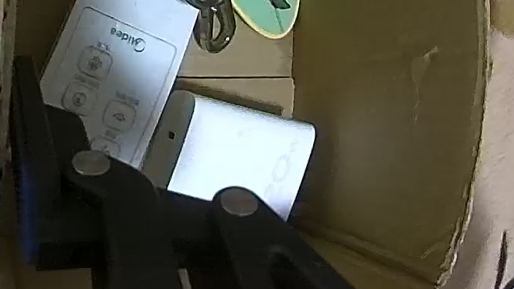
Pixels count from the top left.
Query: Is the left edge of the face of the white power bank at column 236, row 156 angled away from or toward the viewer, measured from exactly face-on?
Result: Toward the viewer
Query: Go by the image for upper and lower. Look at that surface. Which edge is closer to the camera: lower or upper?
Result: The upper edge
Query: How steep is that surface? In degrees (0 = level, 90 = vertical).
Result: 3 deg
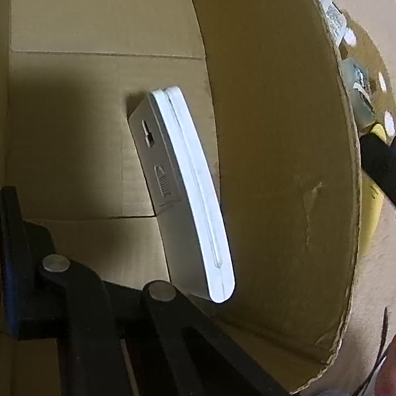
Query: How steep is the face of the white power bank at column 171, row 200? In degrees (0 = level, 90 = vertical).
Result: 87 deg
